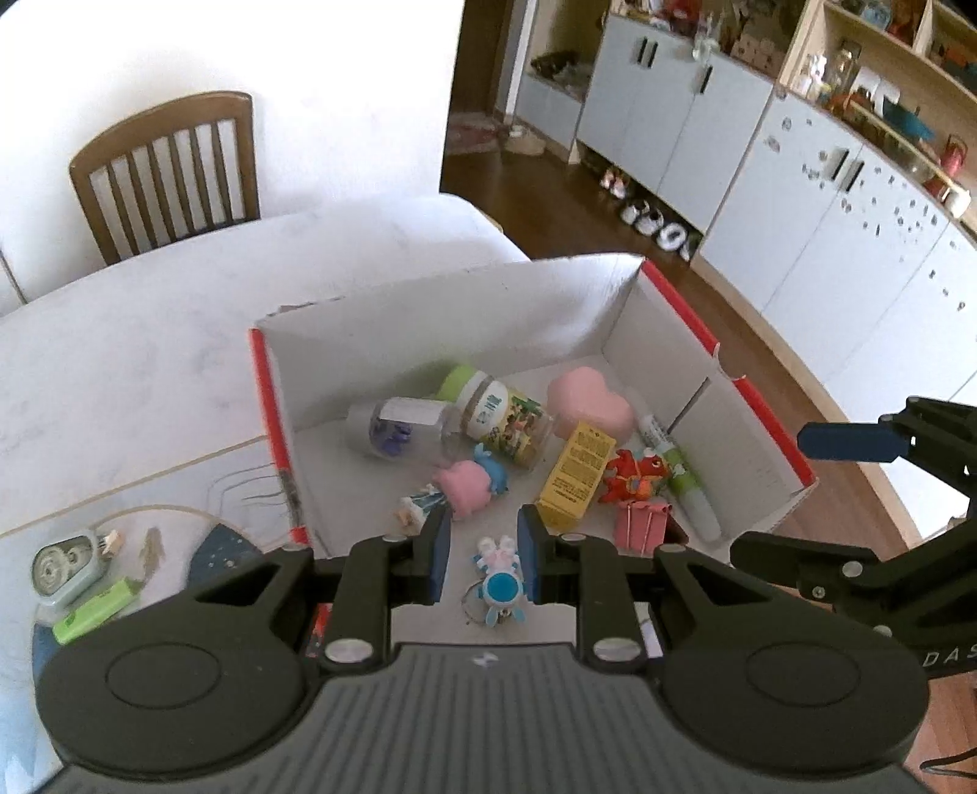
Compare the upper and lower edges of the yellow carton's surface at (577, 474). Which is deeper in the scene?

Upper.

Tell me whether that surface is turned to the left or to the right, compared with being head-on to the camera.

Right.

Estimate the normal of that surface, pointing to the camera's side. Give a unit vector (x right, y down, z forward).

x=0.15, y=-0.58, z=-0.80

